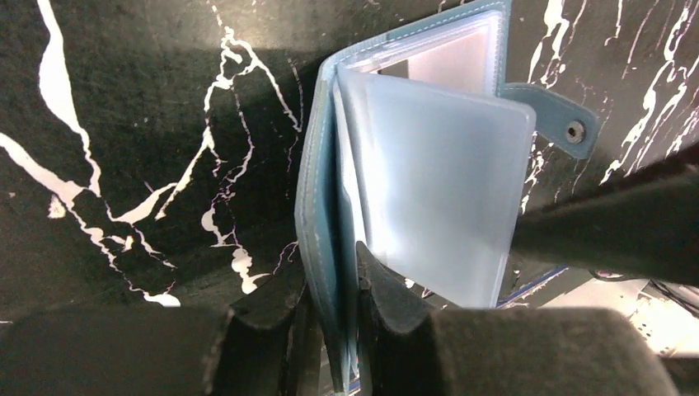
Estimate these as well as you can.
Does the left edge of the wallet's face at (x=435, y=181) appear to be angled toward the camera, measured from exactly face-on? No
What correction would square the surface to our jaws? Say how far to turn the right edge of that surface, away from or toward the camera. Turn it 34 degrees away from the camera
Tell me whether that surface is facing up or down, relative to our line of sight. Down
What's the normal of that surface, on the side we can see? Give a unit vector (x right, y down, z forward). [-0.55, 0.56, -0.62]
